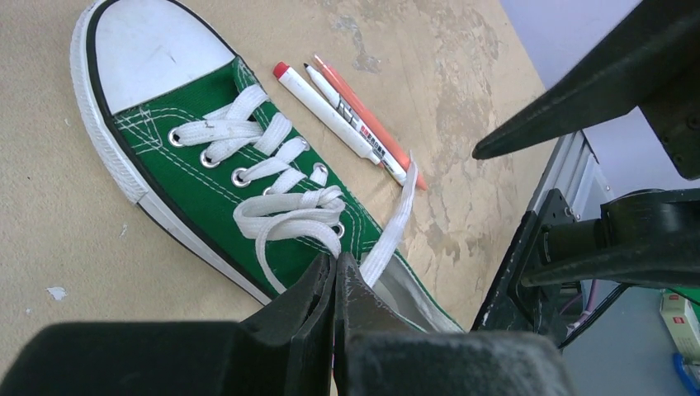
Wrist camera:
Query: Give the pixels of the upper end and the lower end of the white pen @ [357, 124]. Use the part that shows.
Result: [304, 63] and [407, 181]
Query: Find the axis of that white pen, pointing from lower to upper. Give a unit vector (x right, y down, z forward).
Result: x=-0.66, y=-0.70, z=-0.27
